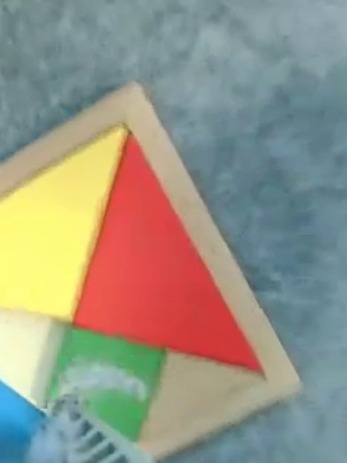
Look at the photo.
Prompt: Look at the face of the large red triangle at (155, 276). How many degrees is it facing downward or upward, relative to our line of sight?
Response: 7° downward

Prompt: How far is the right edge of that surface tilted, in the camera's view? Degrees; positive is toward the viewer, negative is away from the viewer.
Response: -11

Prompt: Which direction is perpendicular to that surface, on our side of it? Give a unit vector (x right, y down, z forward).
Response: (0.21, 0.05, -0.98)

